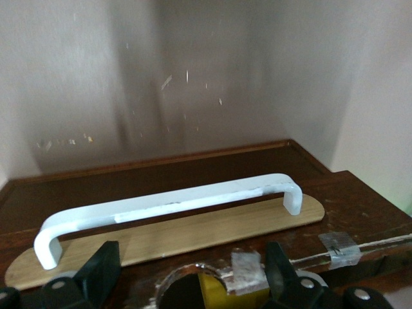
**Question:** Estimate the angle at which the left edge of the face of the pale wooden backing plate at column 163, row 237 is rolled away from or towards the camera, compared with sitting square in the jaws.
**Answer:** 0°

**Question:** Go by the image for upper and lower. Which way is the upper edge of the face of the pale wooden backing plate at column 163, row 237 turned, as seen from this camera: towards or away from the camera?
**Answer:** away from the camera

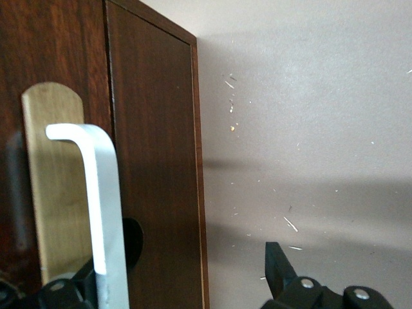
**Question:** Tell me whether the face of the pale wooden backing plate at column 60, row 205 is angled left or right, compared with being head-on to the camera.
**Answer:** right

